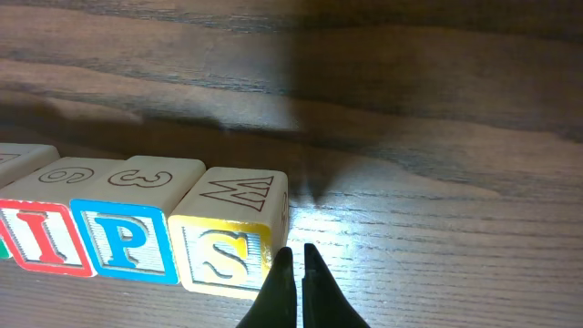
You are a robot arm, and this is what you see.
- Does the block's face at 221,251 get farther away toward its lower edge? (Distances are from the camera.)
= Yep
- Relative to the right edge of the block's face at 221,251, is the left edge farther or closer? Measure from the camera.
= Farther
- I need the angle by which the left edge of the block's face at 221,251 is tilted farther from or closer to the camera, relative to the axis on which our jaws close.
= 7 degrees farther
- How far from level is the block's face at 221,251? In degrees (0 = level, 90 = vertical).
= 1 degree
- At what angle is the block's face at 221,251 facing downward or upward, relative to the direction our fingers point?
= 1 degree down
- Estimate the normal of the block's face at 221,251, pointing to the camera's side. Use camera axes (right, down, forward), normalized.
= (-0.12, 0.43, -0.89)
